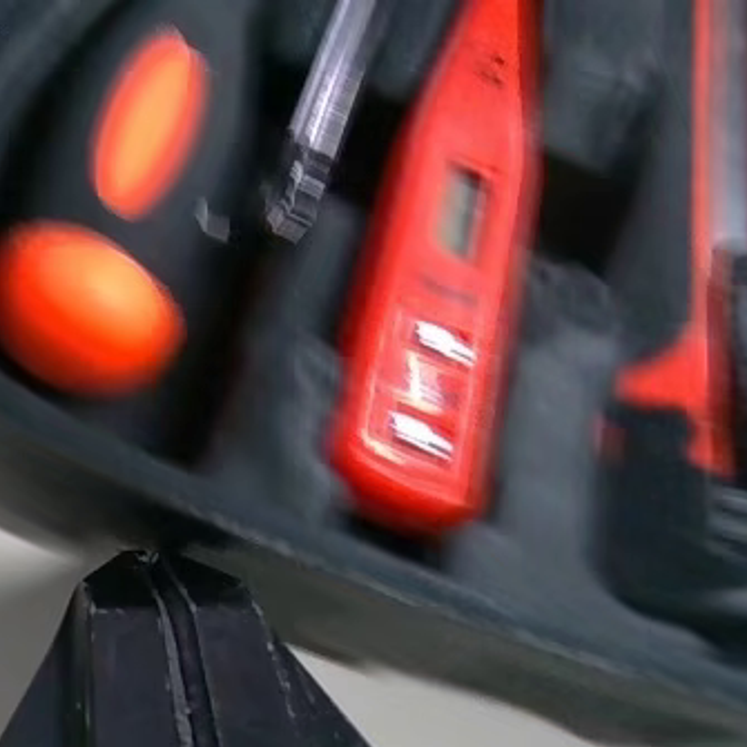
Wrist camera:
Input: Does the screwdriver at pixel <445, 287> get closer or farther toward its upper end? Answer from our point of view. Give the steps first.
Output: Ends: upper <497, 0>; lower <400, 531>
Axis, lower to upper (right, down, forward): [0.14, -0.76, 0.63]
Result: farther
